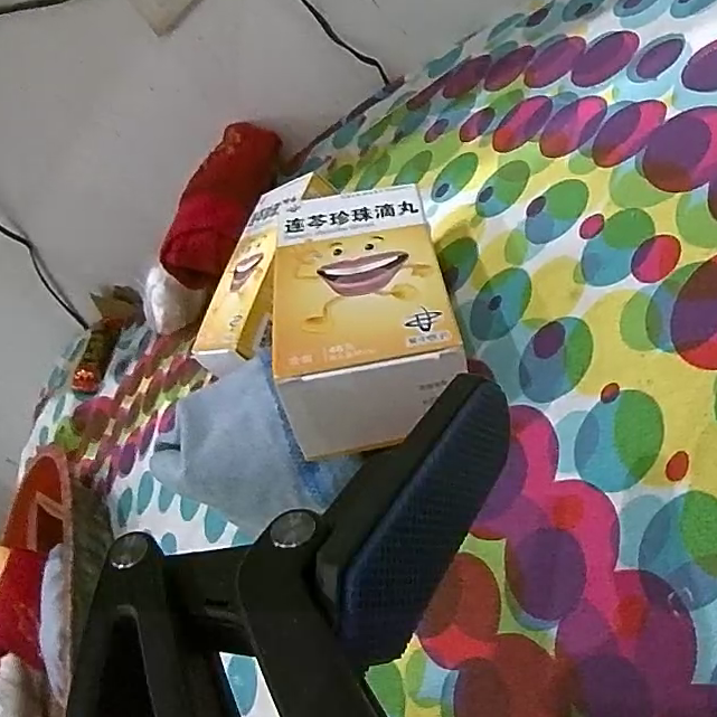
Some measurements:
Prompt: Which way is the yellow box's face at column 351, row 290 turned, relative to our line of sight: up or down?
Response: up

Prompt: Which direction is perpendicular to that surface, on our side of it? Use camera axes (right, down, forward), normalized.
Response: (-0.19, -0.72, -0.67)

